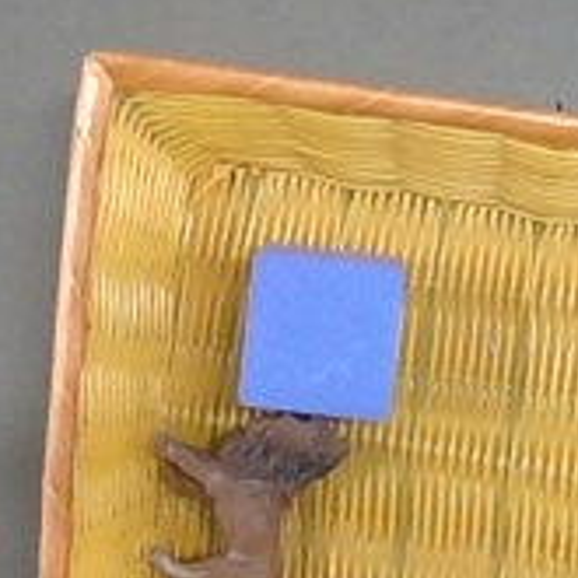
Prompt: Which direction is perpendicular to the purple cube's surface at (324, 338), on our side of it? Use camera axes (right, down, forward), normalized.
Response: x=-0.04, y=0.04, z=-1.00

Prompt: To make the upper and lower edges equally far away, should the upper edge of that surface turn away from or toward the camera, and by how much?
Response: turn it away from the camera by 4 deg

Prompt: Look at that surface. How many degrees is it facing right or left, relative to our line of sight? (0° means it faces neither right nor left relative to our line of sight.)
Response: left by 1 deg

